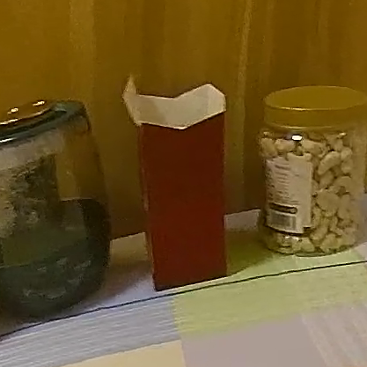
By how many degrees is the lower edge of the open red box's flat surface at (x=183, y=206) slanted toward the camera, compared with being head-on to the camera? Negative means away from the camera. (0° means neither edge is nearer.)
-21

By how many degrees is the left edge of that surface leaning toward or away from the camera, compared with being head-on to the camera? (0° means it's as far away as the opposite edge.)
7 degrees toward

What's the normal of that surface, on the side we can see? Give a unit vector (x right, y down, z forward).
[0.11, 0.32, -0.94]

